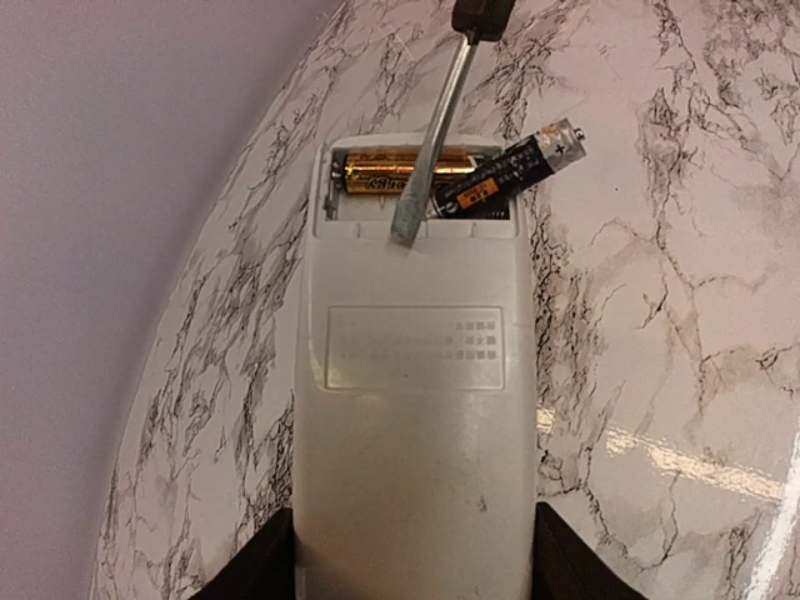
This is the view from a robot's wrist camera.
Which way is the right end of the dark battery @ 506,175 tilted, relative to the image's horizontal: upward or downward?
Up
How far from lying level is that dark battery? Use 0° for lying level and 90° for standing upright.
6 degrees
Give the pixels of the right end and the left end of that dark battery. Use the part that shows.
581,131 and 432,221
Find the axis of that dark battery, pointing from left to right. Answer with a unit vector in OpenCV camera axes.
(0.78, -0.45, -0.44)
